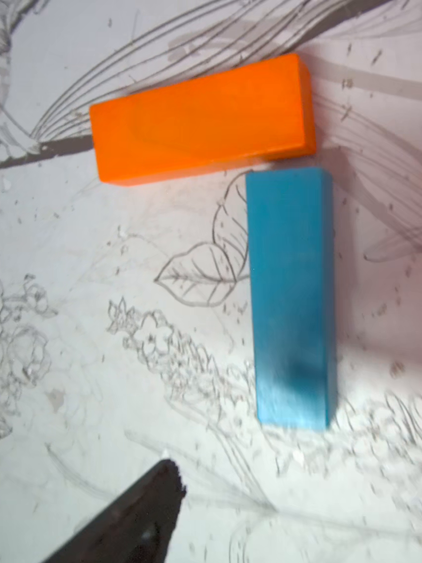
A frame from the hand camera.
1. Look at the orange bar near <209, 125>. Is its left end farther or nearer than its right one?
farther
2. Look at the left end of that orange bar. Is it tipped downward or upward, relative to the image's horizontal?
downward
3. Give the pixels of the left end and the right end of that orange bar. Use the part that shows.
<87, 152> and <314, 102>
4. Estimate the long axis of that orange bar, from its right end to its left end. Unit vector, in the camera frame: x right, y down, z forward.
x=-0.82, y=0.08, z=0.57
